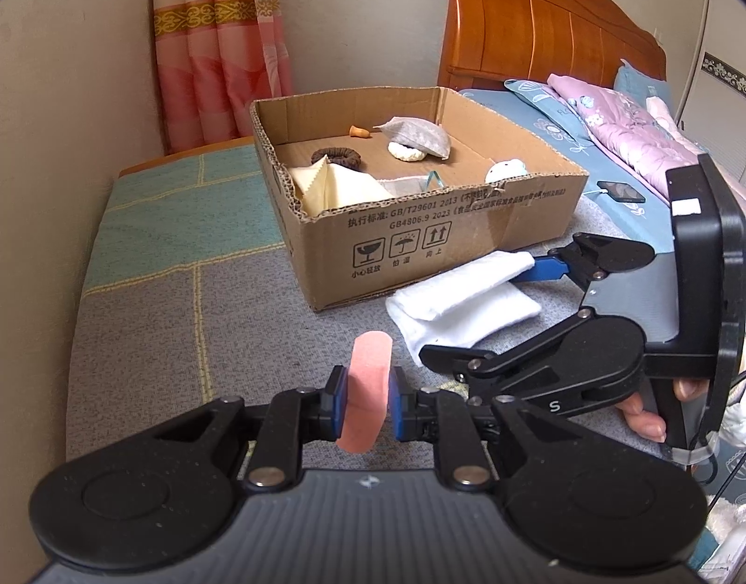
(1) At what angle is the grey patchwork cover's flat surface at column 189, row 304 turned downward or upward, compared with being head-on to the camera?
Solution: 41° up
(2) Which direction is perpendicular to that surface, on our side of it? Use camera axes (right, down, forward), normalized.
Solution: (0.08, -0.65, -0.75)
